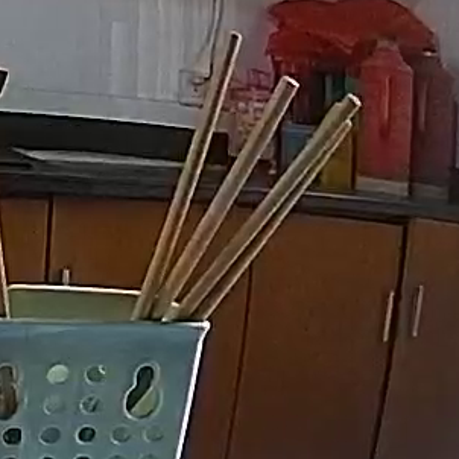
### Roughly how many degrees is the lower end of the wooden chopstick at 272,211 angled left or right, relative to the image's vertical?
38 degrees left

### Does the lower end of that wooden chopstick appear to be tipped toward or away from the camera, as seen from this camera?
away from the camera

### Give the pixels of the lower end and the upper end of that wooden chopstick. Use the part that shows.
182,323 and 358,96

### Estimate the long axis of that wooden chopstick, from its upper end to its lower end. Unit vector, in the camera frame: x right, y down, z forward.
(-0.62, 0.76, 0.18)

